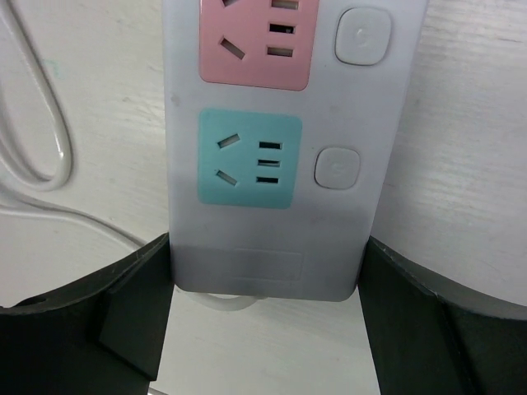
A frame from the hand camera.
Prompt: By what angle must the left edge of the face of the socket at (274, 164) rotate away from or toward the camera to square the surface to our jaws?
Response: Turn it toward the camera by 2°.

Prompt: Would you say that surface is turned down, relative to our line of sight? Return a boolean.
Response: True

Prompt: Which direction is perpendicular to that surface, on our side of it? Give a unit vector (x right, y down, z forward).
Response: x=-0.05, y=0.37, z=-0.93

